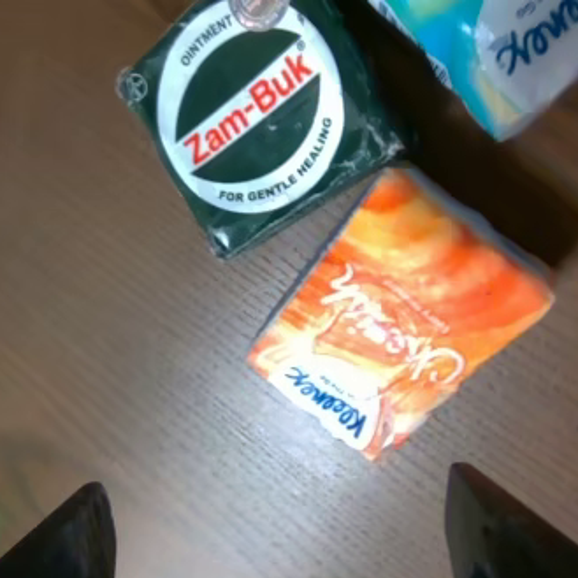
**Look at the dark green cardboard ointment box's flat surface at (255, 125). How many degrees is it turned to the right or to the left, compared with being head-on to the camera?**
25° left.

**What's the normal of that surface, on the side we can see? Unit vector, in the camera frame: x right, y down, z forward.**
x=-0.37, y=0.28, z=-0.89

